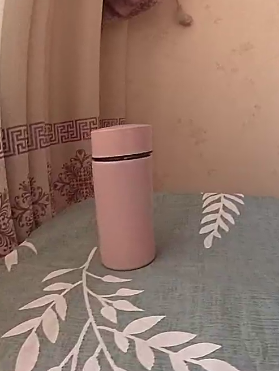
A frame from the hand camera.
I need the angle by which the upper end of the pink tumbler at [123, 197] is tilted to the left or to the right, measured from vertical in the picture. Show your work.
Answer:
Ends: upper [121, 125]; lower [129, 269]
Result: to the left by 3°
